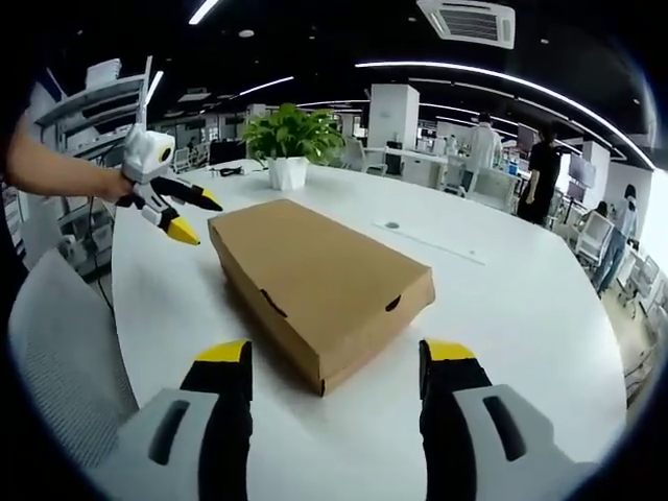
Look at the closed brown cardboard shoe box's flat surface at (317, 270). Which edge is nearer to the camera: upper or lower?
Lower.

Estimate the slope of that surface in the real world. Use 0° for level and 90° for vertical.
2 degrees.

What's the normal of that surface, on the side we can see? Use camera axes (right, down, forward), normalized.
x=0.02, y=-0.85, z=-0.53

